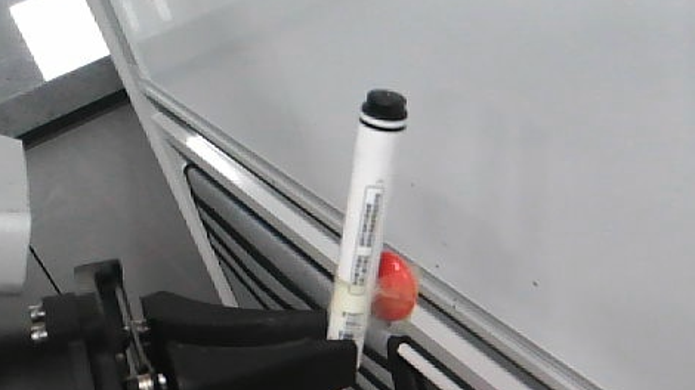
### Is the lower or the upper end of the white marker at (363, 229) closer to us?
the upper end

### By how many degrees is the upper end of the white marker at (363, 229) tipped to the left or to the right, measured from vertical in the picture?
9 degrees to the right

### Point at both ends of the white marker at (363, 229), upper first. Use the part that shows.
(385, 90) and (342, 363)

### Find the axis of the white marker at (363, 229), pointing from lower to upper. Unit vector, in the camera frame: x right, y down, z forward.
(0.12, -0.86, -0.50)

